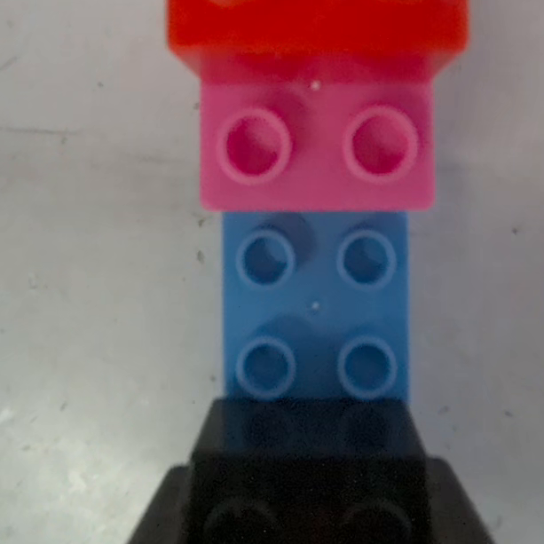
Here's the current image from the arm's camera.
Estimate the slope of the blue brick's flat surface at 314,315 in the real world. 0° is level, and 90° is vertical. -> 4 deg
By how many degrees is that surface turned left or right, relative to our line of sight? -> Left by 2 deg
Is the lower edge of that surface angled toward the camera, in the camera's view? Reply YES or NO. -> NO
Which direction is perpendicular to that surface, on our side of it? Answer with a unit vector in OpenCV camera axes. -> x=-0.10, y=0.14, z=-0.98
